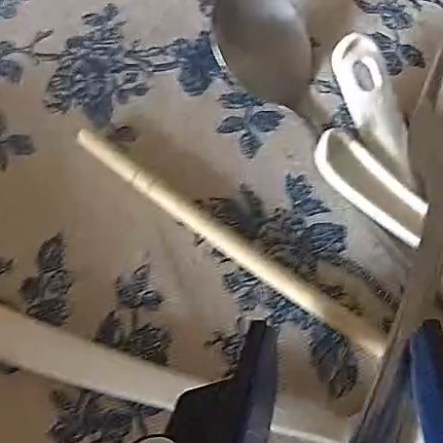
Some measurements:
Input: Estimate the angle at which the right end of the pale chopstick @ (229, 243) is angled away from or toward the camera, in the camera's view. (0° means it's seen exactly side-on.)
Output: toward the camera by 18 degrees
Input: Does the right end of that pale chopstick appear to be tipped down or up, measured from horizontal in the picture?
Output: down
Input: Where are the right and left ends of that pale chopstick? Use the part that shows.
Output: (385, 348) and (79, 132)
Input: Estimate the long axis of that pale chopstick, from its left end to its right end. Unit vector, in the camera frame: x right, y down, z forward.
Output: (0.78, 0.54, -0.32)
